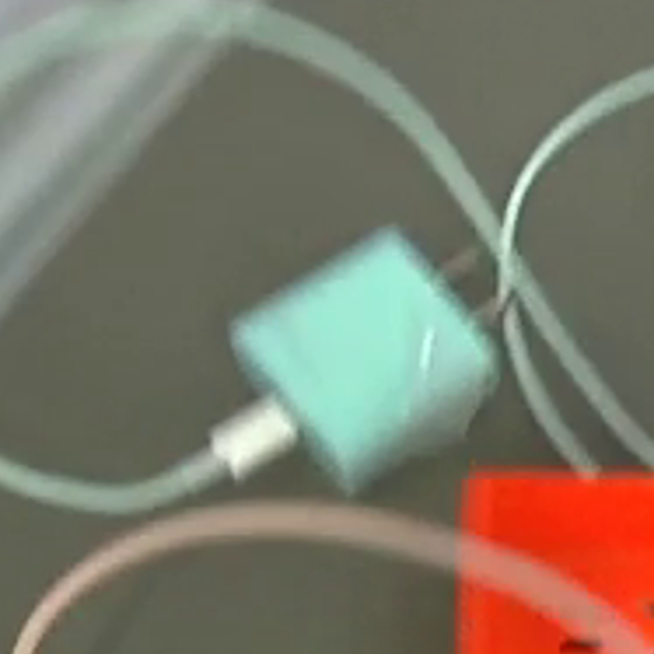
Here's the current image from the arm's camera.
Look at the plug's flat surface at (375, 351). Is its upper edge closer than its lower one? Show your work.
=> Normal (right, down, forward): (-0.06, -0.39, -0.92)
Result: Nope.
